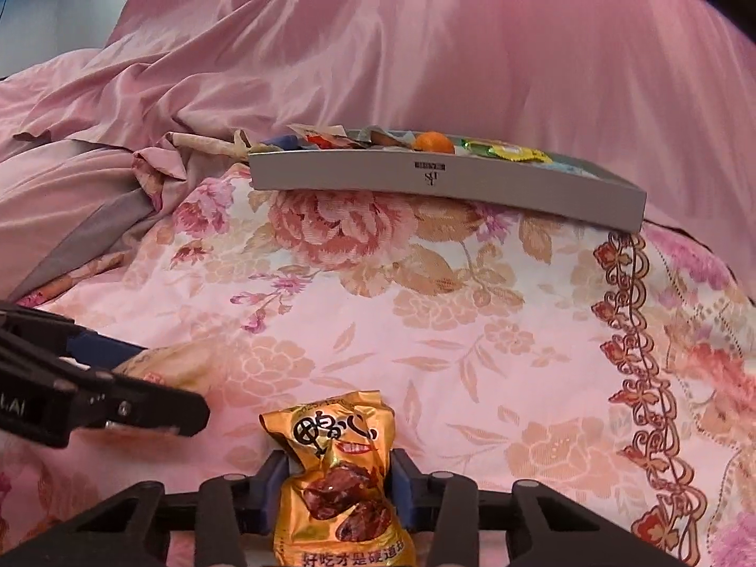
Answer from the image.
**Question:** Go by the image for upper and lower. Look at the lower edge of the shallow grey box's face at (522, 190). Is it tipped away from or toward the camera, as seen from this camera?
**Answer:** away

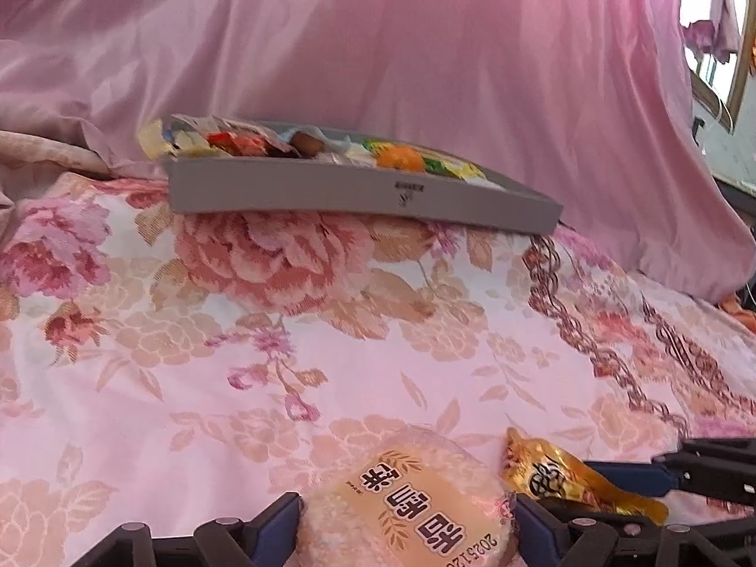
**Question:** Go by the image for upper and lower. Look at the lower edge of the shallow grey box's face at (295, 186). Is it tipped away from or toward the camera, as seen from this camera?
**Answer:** away

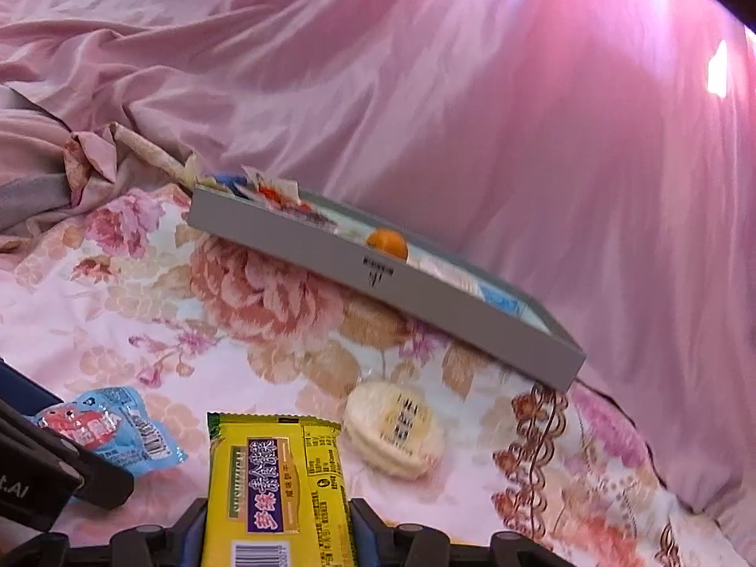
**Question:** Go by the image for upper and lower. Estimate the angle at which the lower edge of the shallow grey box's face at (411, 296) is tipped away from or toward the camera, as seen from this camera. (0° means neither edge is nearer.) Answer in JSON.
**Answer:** {"direction": "away", "degrees": 14}

